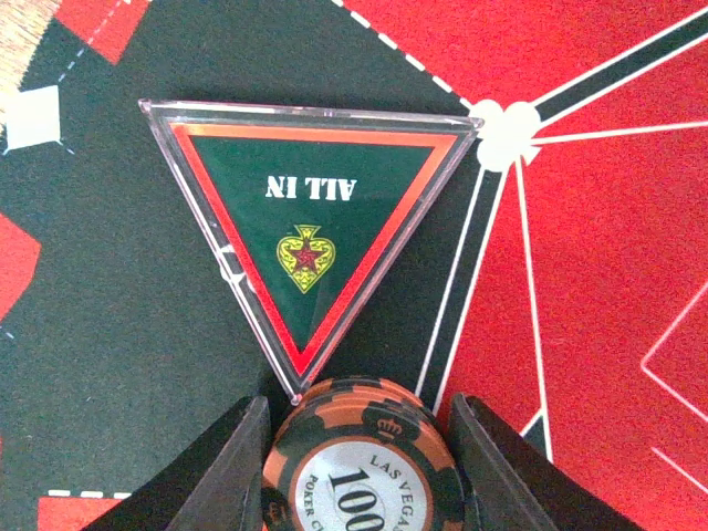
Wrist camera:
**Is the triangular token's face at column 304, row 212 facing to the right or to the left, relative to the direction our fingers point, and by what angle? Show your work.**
Normal (right, down, forward): (-0.01, 0.03, -1.00)
Fingers: (0.01, -0.42, 0.91)
Result: 0 degrees.

